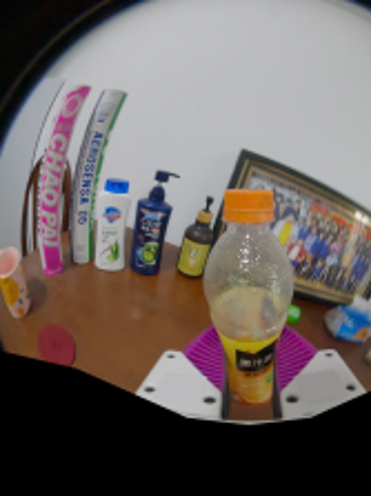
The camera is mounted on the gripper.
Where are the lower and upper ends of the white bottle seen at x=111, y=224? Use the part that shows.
x=110, y=270 and x=117, y=179
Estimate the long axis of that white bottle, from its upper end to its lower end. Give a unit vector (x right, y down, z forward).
x=-0.20, y=0.88, z=0.43
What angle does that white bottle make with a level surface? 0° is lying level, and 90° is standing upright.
89°
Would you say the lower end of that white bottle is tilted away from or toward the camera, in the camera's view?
away from the camera
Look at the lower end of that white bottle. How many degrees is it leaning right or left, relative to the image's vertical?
left by 4°
